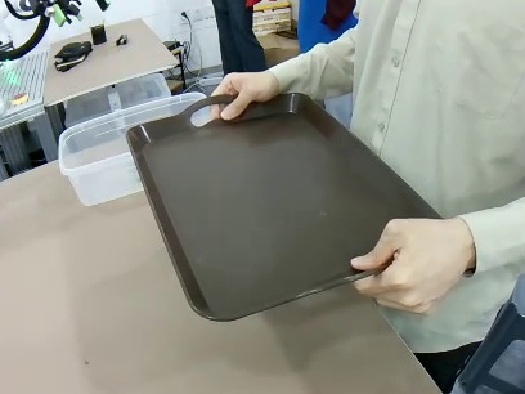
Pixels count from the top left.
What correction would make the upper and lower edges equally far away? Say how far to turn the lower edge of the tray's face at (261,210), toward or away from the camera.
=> turn it 52° away from the camera
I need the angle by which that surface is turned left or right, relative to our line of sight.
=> 1° right
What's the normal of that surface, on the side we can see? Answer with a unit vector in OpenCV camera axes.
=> [0.01, -0.80, -0.59]
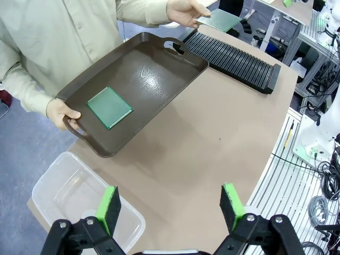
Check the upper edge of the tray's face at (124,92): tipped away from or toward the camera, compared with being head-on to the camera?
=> away
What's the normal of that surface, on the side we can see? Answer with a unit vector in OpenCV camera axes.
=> [-0.07, -0.43, -0.90]
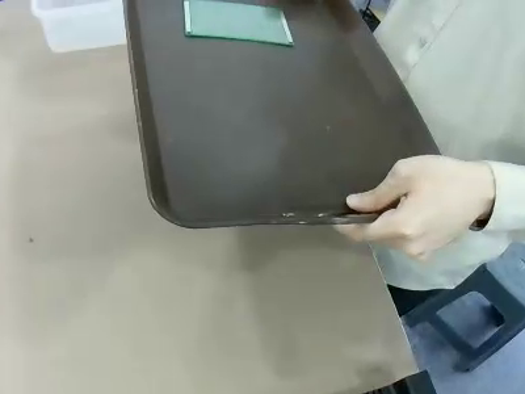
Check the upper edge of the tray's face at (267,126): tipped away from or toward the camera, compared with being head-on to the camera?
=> away
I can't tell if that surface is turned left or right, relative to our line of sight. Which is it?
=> right
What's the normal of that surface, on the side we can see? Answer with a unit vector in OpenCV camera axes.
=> [0.28, -0.57, -0.78]
